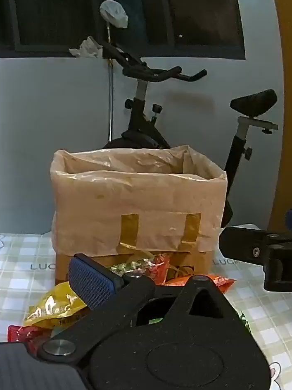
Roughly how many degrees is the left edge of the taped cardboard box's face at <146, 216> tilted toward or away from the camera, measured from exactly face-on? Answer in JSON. {"direction": "toward", "degrees": 13}
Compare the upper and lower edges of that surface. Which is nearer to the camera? the upper edge
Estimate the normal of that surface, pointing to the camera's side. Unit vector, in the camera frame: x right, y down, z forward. [0.20, 0.37, -0.91]
